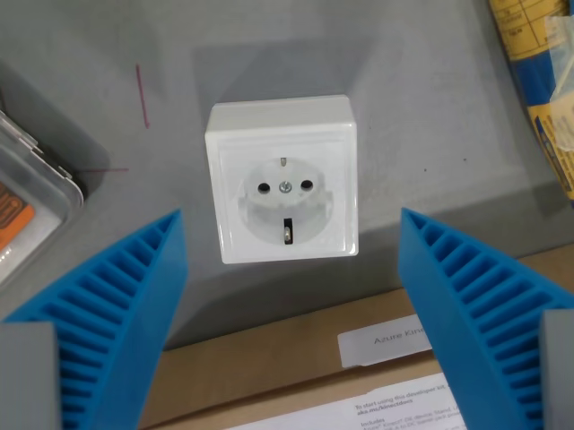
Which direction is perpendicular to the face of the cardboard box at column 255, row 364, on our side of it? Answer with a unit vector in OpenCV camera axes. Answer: x=-0.31, y=-0.89, z=-0.34
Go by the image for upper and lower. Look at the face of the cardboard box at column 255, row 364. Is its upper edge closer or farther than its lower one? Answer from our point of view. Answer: farther
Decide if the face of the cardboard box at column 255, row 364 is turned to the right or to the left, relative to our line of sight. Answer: left
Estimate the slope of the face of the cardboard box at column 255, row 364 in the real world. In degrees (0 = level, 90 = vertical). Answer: 86 degrees
